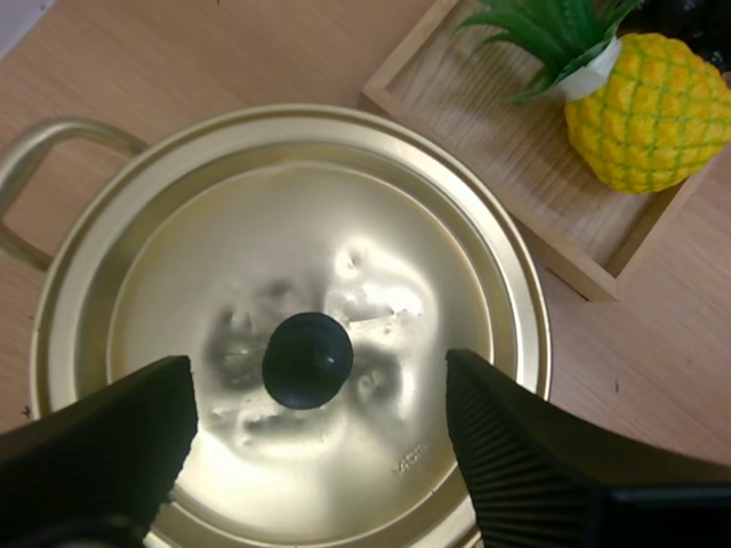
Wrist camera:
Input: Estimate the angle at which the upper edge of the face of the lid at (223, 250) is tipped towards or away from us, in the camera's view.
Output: Away by 5 degrees.
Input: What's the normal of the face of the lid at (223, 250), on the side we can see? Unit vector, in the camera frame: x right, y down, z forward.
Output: [0.11, -0.04, -0.99]
